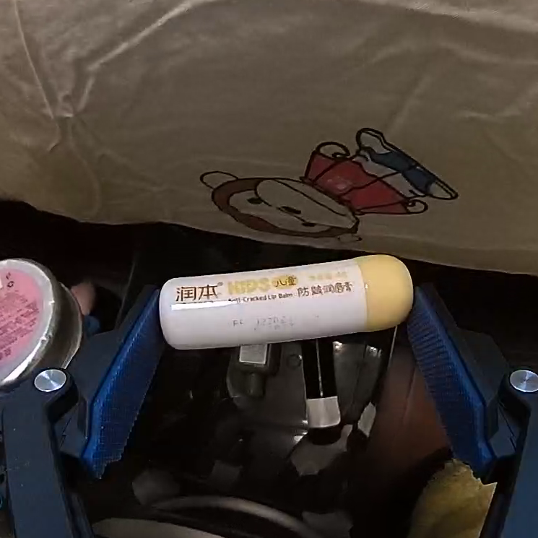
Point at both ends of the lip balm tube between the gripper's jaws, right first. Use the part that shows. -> (412, 287) and (160, 318)
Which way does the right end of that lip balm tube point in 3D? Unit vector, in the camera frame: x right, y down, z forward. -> (0.99, -0.12, -0.02)
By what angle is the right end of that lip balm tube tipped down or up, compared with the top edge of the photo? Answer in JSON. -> {"direction": "up", "degrees": 7}
